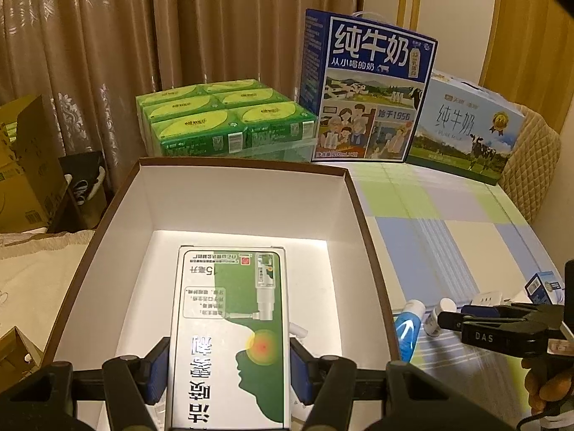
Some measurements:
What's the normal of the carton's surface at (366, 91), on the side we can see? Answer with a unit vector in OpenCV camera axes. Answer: x=0.26, y=0.66, z=-0.71
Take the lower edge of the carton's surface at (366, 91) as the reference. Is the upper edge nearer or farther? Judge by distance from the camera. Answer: Nearer.
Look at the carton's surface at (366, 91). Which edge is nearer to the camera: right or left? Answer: The left edge.
